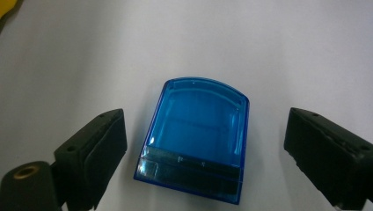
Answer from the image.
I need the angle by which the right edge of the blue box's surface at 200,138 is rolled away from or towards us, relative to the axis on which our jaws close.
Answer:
4 degrees away from us
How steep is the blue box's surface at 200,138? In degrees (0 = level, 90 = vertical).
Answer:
4 degrees
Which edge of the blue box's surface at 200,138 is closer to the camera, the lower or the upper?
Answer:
the lower edge
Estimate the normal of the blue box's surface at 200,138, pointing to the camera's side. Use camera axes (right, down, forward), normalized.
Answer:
(0.06, -0.38, -0.92)
